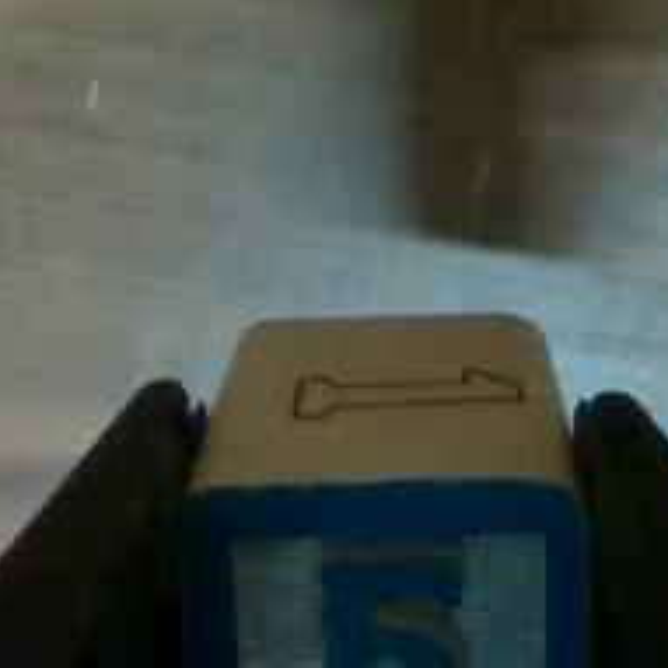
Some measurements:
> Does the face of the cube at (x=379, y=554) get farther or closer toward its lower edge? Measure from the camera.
Farther.
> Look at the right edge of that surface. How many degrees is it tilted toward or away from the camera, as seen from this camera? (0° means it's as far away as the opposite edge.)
Toward by 4°.
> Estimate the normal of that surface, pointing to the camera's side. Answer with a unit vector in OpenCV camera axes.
[-0.10, 0.36, -0.93]
